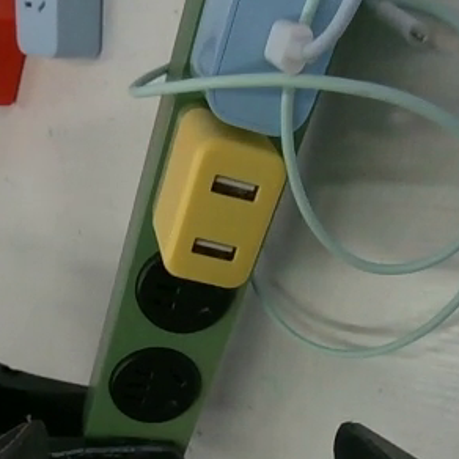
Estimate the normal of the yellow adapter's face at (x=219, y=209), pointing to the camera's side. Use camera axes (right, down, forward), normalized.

[0.13, 0.42, -0.90]

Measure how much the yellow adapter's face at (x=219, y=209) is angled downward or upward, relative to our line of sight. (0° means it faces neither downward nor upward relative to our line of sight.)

Down by 23 degrees.

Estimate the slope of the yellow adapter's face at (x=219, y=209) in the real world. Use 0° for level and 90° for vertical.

56 degrees.

